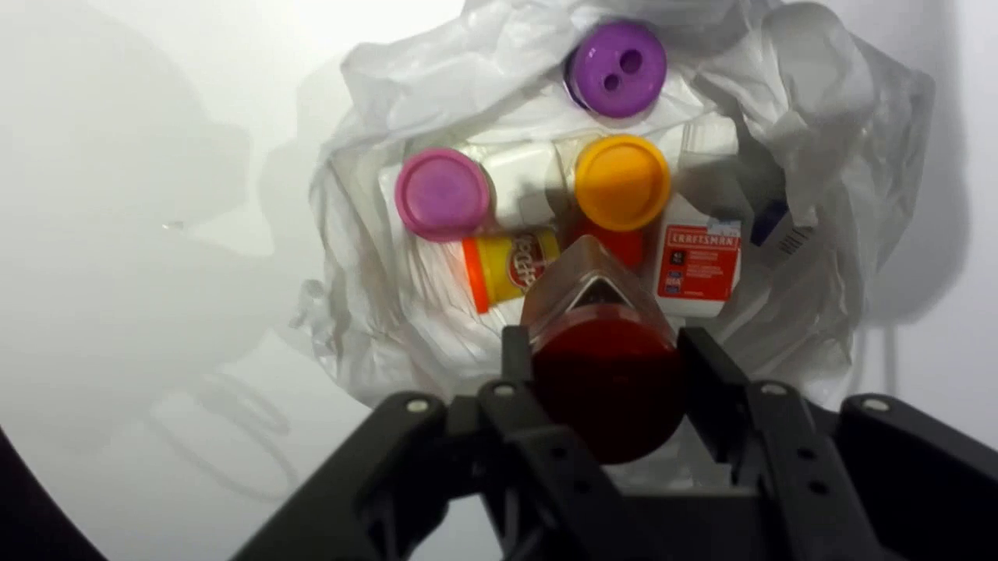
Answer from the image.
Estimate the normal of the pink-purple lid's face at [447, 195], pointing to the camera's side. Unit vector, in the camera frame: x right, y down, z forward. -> [-0.05, 0.33, -0.94]
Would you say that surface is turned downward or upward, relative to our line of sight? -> down
